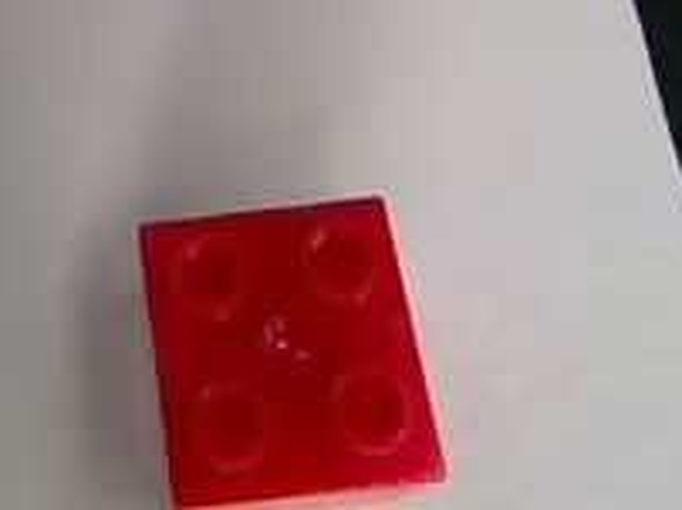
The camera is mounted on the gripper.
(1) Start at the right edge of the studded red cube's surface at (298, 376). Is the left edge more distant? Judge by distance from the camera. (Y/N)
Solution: N
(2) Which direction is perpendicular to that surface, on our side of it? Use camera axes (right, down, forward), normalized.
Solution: x=0.19, y=-0.13, z=-0.97
